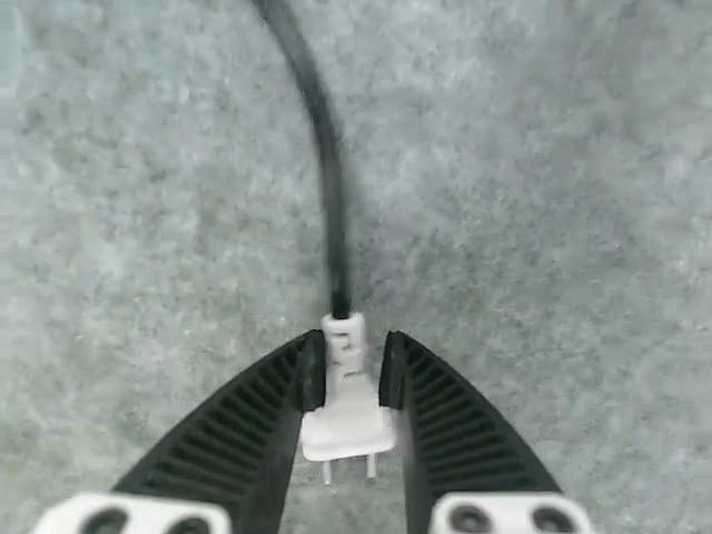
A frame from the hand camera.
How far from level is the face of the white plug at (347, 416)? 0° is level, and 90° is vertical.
7°.
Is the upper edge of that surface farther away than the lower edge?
No.
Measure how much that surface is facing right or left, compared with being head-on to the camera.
5° right.
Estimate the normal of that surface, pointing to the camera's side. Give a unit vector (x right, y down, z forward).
[0.09, 0.12, -0.99]
